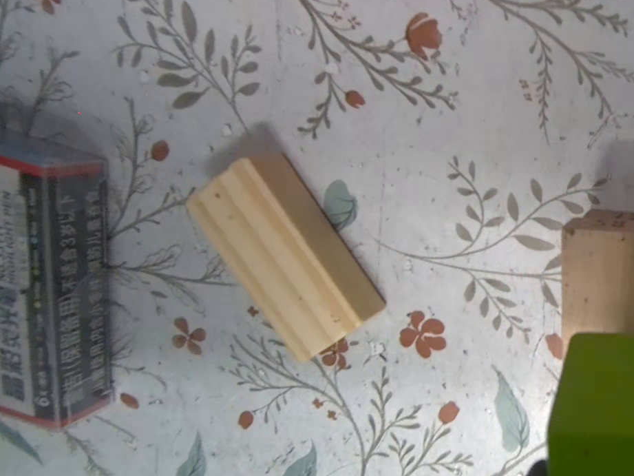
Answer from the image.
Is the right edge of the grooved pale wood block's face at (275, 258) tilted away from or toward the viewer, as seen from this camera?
toward
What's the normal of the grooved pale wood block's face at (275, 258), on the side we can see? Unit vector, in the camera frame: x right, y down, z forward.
[-0.62, 0.23, -0.75]
